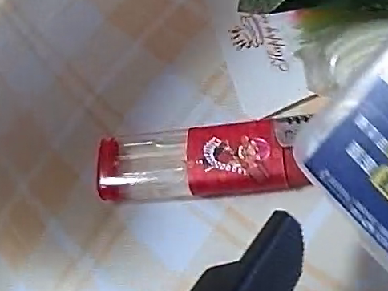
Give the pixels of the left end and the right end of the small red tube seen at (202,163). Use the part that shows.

(94,172) and (312,151)

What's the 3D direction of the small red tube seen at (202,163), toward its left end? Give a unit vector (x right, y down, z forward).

[-0.90, 0.10, 0.43]

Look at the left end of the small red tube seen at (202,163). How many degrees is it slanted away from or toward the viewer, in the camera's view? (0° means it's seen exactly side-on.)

Away by 26 degrees

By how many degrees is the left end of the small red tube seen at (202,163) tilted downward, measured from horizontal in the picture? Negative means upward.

5

